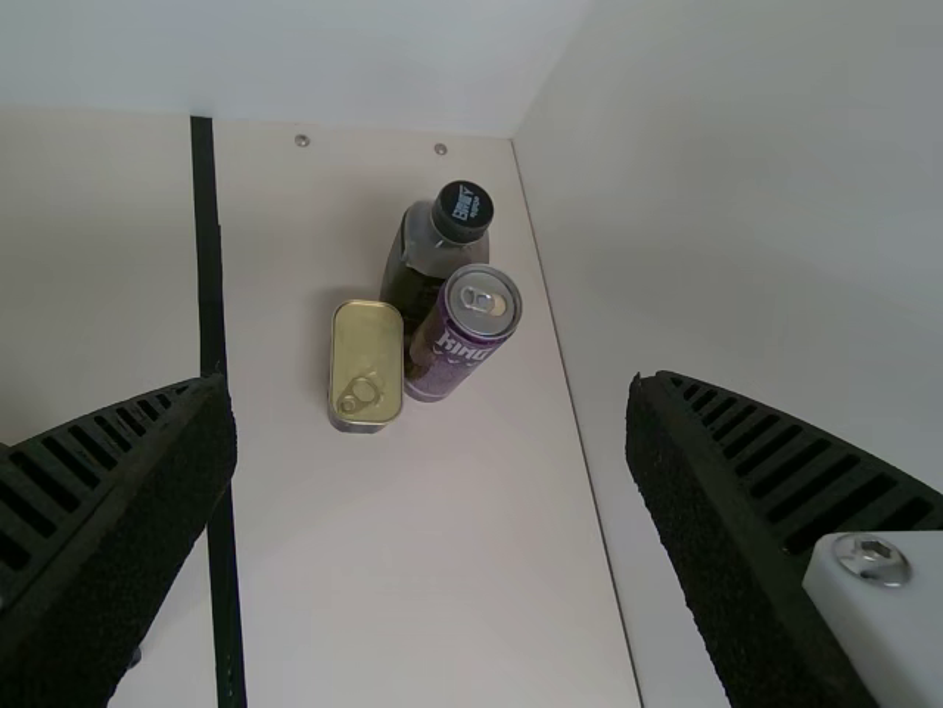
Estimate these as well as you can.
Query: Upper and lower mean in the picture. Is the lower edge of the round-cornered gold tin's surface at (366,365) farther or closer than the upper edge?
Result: Closer
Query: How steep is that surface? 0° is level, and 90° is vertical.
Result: 3°
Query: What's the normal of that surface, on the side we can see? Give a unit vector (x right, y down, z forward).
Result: (0.28, -0.31, -0.91)
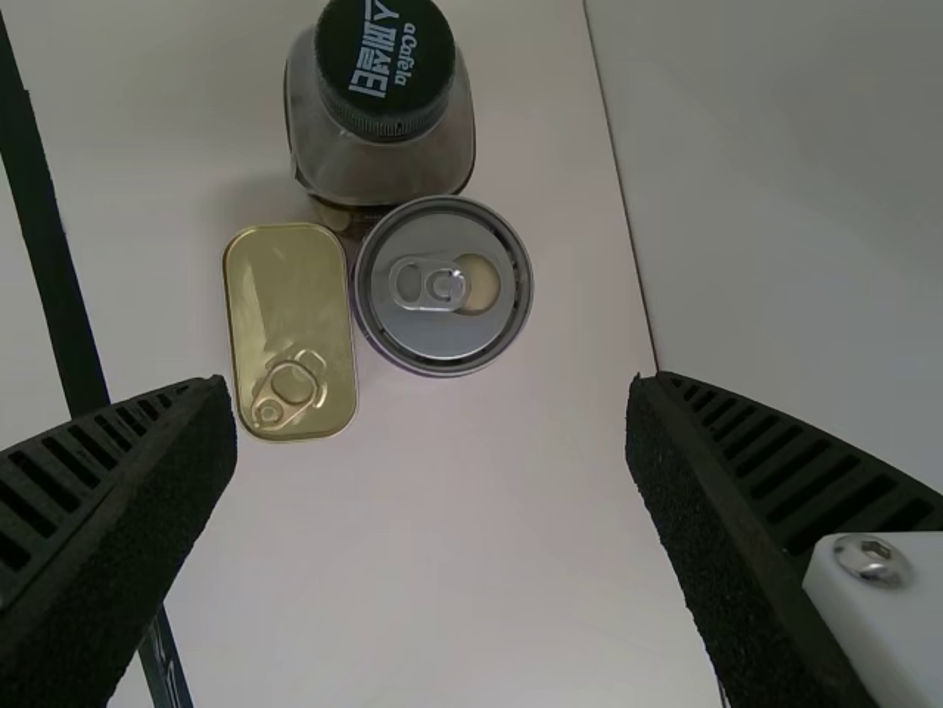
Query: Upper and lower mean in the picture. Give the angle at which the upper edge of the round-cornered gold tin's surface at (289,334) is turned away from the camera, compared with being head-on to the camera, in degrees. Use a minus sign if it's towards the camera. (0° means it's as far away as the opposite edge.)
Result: -2
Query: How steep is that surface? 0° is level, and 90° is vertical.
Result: 3°
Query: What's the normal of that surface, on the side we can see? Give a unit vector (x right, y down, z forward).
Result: (0.15, 0.07, -0.99)
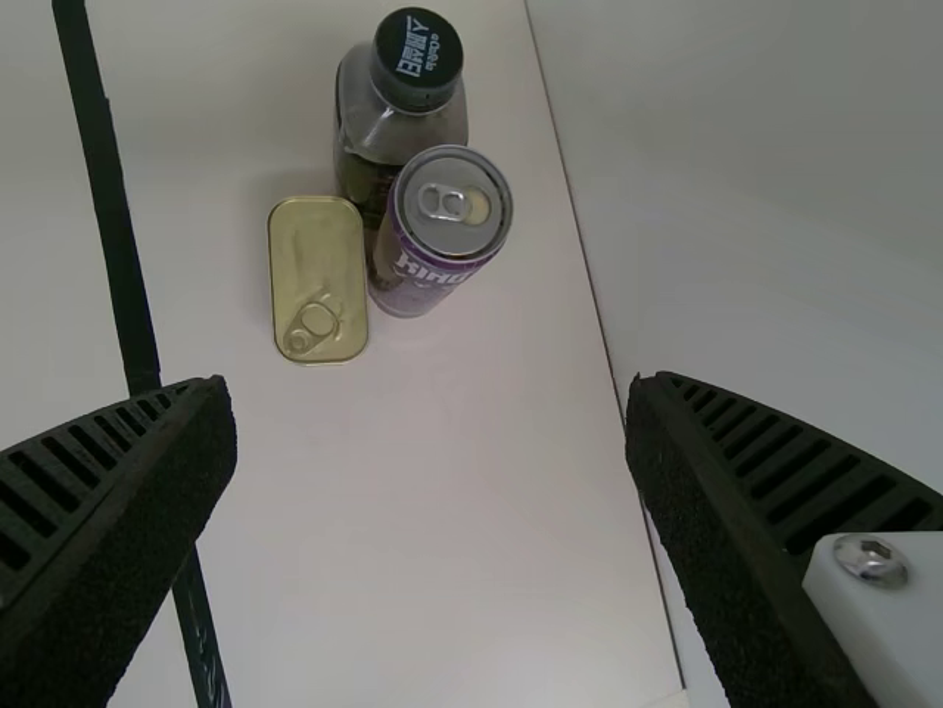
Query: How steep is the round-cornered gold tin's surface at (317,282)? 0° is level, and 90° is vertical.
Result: 3°
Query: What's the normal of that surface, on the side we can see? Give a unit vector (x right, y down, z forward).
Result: (0.23, -0.06, -0.97)
